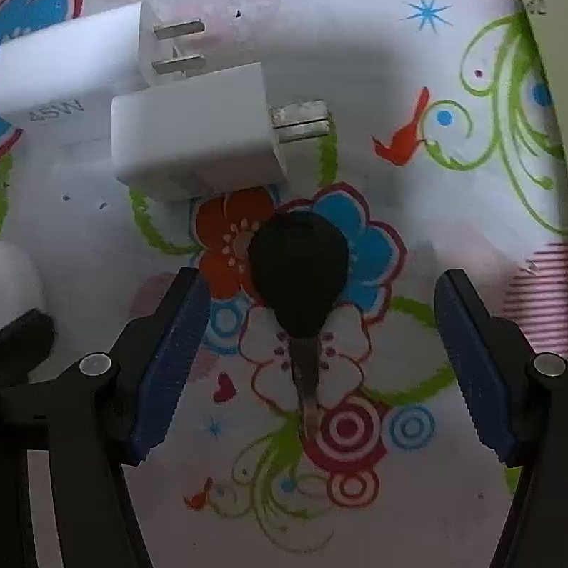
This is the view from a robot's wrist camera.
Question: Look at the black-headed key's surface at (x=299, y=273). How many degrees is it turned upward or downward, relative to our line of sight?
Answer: 0°

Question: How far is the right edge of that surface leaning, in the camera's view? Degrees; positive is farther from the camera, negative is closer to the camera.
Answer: -6

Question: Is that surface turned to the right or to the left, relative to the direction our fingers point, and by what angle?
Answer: left by 4°

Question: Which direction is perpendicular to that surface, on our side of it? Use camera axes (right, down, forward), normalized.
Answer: x=-0.13, y=0.03, z=-0.99

